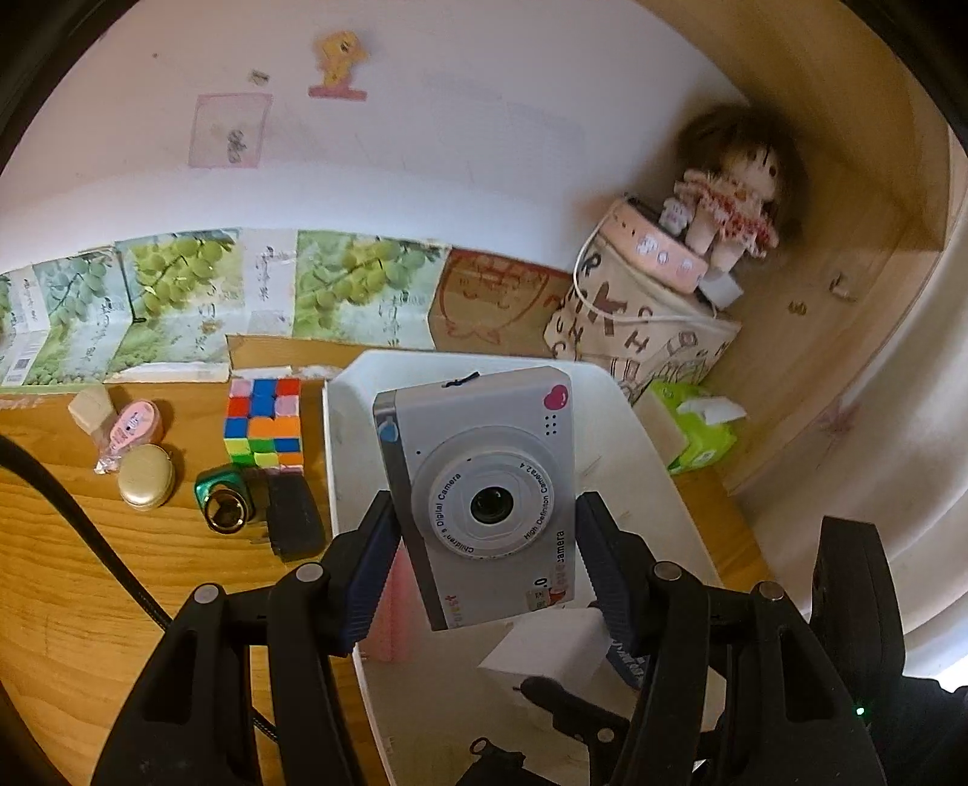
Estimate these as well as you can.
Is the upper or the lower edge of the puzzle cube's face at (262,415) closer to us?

The lower edge.

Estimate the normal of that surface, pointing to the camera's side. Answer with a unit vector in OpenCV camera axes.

(0.33, -0.66, -0.68)

